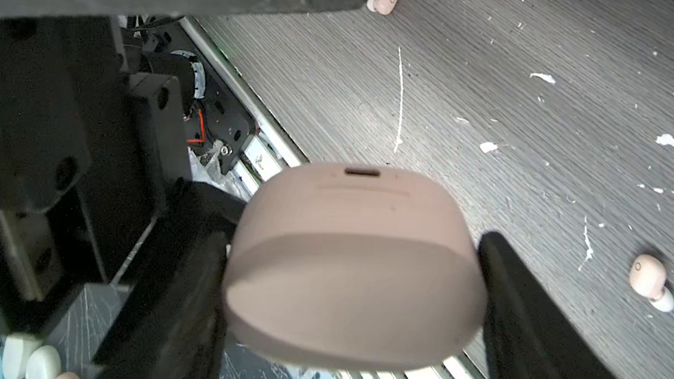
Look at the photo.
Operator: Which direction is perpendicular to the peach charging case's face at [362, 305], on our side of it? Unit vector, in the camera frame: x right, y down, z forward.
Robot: (-0.04, 0.59, -0.81)
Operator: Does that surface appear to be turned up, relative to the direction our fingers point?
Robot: yes
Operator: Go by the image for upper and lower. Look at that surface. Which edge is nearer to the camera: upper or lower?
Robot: upper
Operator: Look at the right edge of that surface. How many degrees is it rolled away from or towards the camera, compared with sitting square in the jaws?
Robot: 0°
